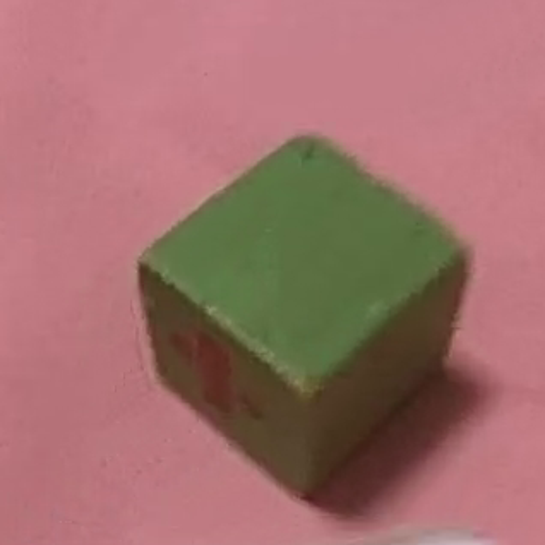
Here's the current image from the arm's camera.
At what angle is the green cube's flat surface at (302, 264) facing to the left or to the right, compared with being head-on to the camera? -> 0 degrees
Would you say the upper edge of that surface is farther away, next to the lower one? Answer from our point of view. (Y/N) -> Y
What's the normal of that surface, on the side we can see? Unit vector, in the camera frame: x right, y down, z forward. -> [-0.02, -0.58, -0.81]
